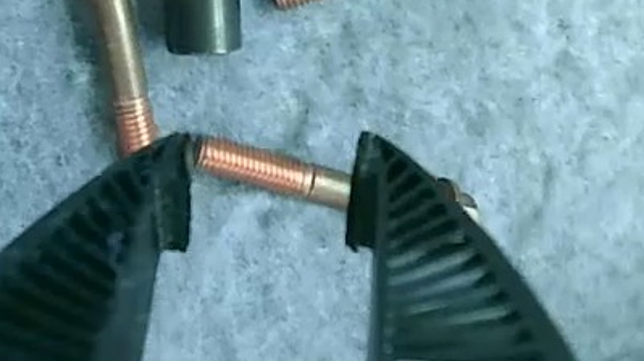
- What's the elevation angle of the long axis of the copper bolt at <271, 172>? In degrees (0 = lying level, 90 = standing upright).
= 5°.
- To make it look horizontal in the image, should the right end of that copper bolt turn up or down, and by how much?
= Turn it up by 15°.
